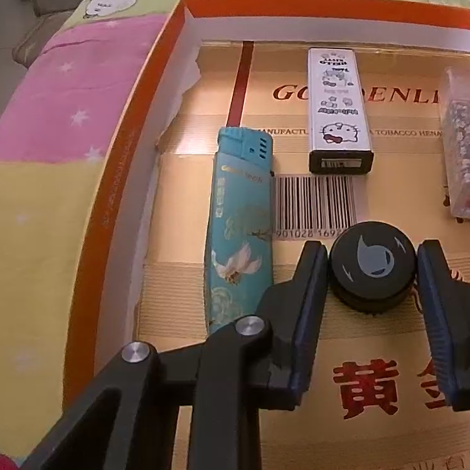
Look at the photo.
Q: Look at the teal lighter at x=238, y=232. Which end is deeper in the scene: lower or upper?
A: upper
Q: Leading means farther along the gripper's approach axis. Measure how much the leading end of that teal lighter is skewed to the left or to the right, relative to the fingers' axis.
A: left by 6 deg
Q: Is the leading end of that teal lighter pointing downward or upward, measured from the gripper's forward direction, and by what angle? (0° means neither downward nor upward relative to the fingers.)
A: up by 37 deg
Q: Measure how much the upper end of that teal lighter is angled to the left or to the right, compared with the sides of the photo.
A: right by 5 deg
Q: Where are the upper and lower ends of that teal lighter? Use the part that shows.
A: x=251, y=128 and x=232, y=336
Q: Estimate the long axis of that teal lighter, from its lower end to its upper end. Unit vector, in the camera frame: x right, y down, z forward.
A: [0.10, -0.90, 0.42]
